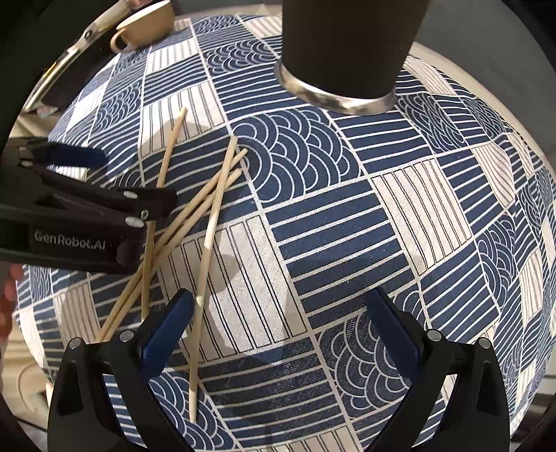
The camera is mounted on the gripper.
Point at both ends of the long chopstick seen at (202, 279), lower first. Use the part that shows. (193, 422) and (234, 135)
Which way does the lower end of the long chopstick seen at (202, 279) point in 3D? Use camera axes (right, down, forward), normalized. [-0.13, 0.96, -0.25]
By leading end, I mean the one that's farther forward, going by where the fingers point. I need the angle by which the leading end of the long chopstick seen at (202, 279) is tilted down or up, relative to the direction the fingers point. up by 62 degrees
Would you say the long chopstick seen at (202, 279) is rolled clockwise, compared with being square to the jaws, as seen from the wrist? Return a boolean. true
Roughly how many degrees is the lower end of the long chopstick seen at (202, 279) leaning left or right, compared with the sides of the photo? left by 8 degrees
